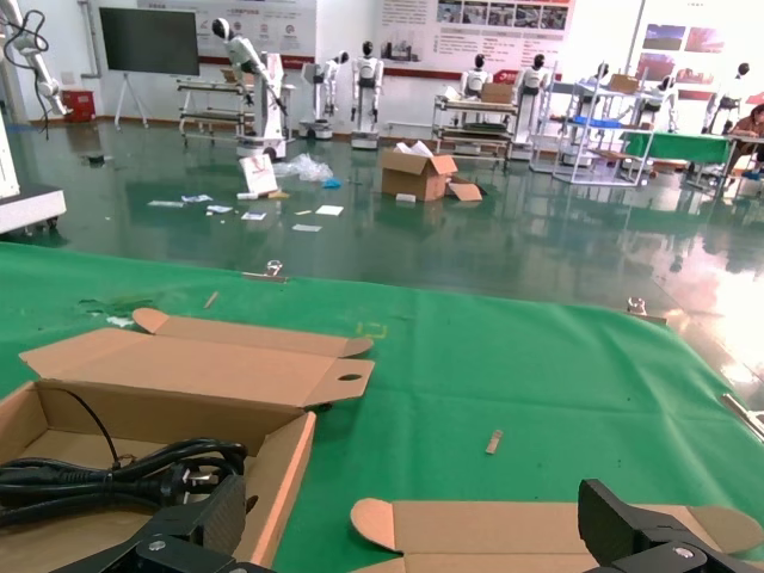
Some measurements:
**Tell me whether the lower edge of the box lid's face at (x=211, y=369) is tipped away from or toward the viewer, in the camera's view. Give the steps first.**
Normal (right, down, forward): (0.10, -0.99, -0.11)
Result: Toward

